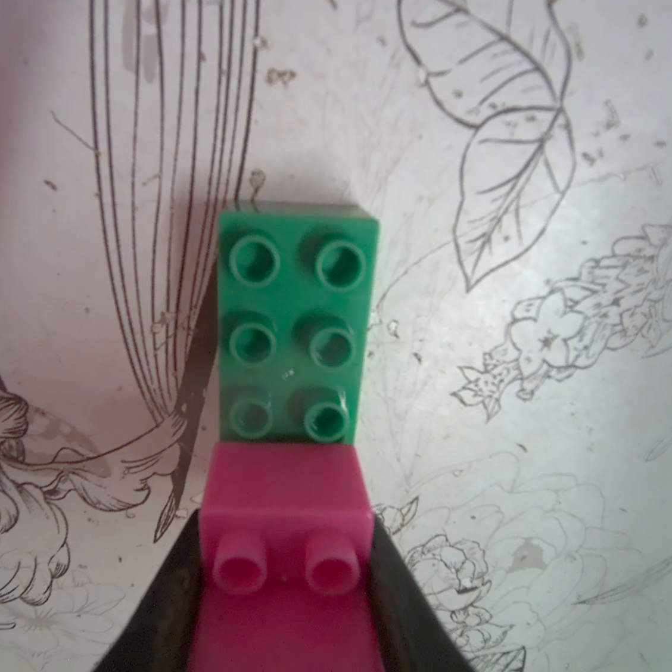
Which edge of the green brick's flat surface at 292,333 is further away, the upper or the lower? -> The lower edge
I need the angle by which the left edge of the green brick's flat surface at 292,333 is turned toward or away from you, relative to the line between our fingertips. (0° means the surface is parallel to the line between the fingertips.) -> 1° away from me
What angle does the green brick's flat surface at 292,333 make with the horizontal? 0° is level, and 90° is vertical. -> 4°
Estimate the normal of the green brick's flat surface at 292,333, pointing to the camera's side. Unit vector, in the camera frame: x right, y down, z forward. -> x=0.09, y=0.34, z=-0.94
